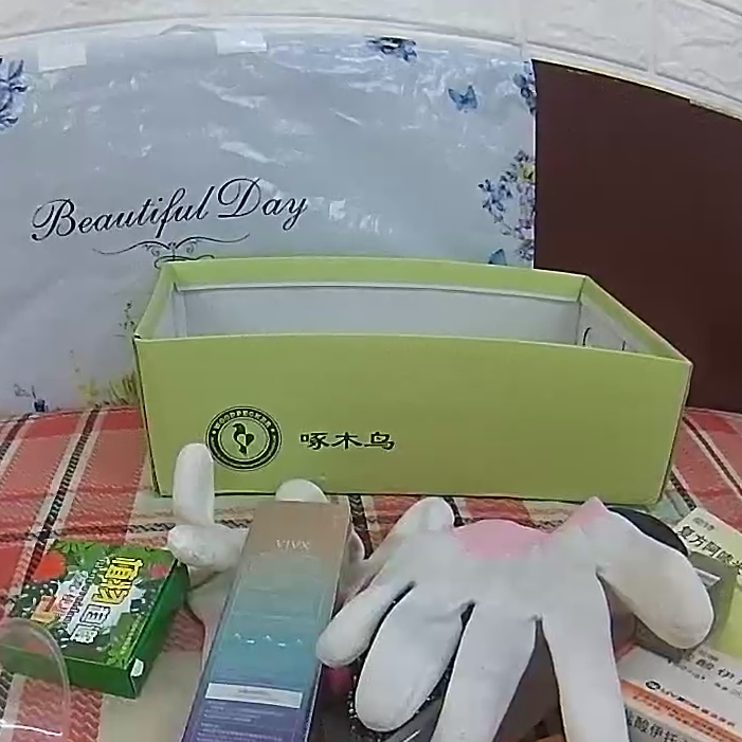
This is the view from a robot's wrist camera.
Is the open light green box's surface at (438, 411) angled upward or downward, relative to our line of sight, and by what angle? Down by 27°.
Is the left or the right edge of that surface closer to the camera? Left.
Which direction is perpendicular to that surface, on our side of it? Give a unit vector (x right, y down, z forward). [0.12, 0.39, -0.91]
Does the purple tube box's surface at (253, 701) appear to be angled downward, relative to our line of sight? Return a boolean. False
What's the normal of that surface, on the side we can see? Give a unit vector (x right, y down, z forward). [-0.01, -0.87, -0.49]
